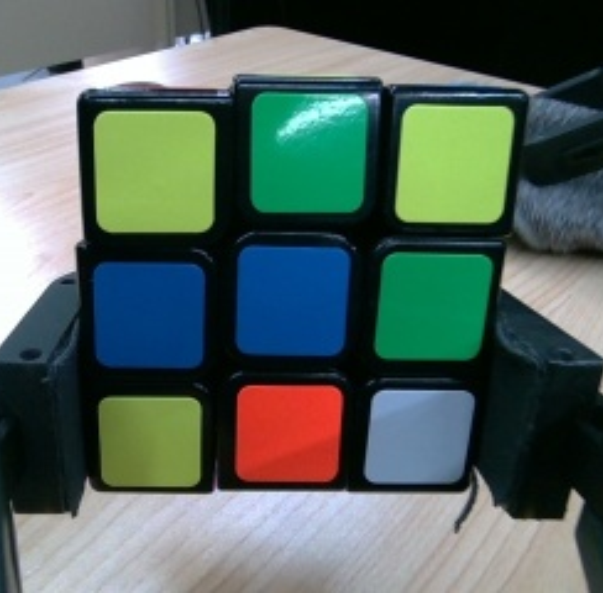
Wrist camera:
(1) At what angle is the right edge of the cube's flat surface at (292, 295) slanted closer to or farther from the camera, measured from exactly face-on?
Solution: farther by 7 degrees
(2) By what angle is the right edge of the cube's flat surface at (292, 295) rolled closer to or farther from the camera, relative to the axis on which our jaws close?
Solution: closer by 1 degree
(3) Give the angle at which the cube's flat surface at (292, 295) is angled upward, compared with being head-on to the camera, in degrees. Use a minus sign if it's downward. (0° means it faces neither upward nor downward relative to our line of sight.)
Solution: -14
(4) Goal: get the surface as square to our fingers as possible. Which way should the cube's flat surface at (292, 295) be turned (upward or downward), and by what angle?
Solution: turn it down by 4 degrees
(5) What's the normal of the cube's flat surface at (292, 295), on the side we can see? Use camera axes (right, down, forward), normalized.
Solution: (0.14, 0.24, -0.96)
